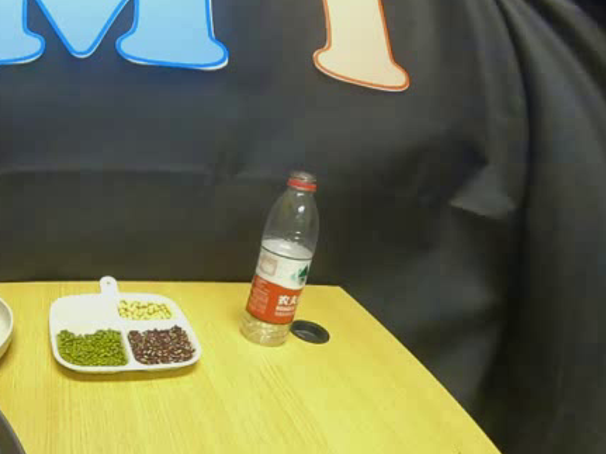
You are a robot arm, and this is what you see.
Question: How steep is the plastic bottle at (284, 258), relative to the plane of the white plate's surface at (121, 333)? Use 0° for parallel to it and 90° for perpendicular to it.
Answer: 79°

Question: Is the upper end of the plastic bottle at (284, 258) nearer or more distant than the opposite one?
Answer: nearer

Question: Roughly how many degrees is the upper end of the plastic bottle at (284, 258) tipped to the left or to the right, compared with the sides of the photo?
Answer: right by 15°

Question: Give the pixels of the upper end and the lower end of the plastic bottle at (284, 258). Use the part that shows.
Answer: (304, 172) and (259, 344)

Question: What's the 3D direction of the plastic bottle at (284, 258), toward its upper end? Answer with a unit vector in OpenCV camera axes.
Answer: x=0.24, y=-0.97, z=-0.09

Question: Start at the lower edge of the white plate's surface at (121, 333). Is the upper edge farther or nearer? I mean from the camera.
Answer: farther

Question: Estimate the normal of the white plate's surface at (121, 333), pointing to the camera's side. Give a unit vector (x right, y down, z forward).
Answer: x=0.23, y=-0.93, z=-0.27

